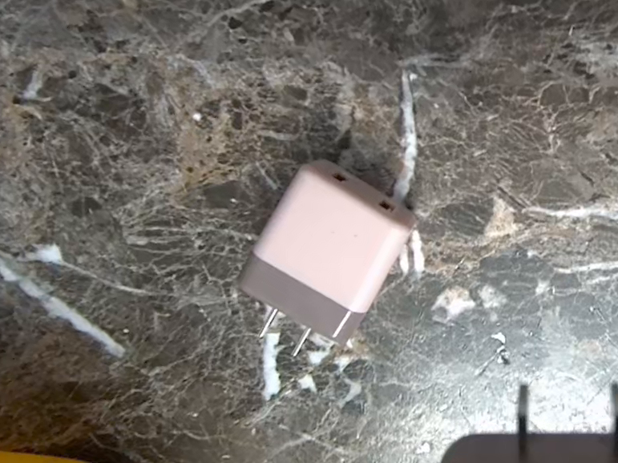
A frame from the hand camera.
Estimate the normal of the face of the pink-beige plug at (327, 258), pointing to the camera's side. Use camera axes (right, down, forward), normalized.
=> [-0.32, 0.19, -0.93]
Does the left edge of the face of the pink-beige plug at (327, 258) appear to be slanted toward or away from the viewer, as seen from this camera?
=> away
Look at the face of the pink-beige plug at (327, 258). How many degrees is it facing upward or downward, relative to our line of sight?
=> down by 14°
